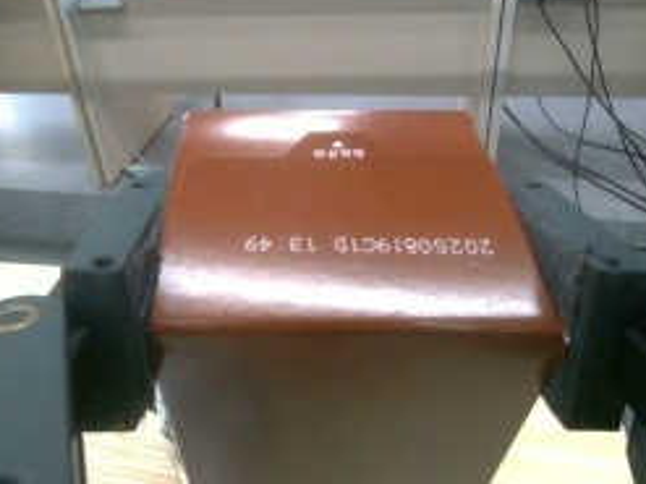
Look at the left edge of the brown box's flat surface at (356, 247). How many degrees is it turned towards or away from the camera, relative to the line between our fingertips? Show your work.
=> Normal (right, down, forward): (0.06, -0.69, -0.72)
Line between the fingertips: (1.00, 0.00, 0.08)
Result: 0°
